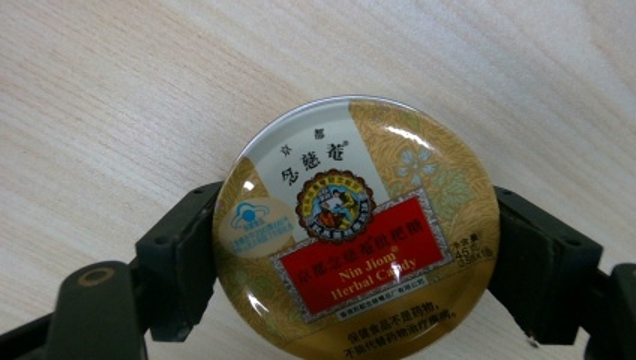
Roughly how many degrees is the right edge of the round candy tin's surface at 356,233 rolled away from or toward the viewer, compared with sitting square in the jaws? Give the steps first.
Normal (right, down, forward): (0.01, 0.22, -0.98)
Line between the fingertips: (1.00, 0.01, 0.01)
Result: 0 deg
